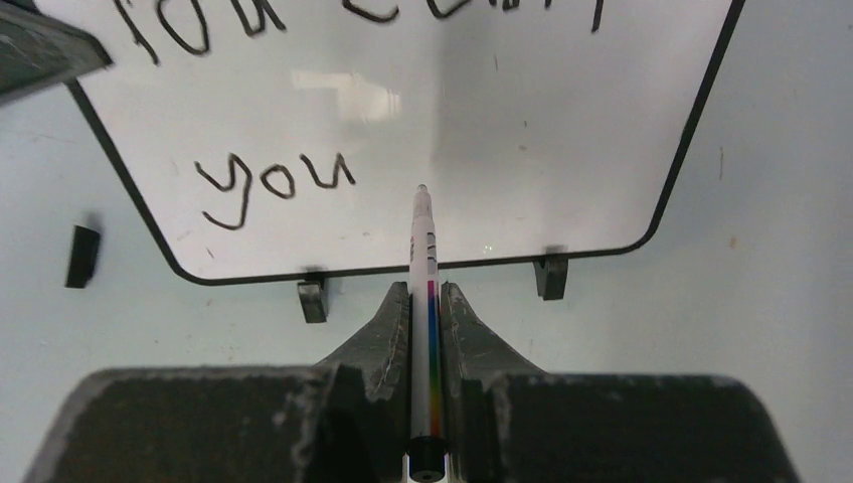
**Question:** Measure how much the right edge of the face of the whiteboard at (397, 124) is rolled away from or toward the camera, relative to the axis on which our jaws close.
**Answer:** 4 degrees away

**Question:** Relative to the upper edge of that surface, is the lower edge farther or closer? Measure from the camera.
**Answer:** Farther

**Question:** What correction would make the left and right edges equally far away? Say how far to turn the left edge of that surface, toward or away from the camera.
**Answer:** 0 degrees

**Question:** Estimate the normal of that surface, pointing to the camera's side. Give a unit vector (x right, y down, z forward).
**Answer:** x=0.06, y=0.63, z=-0.77

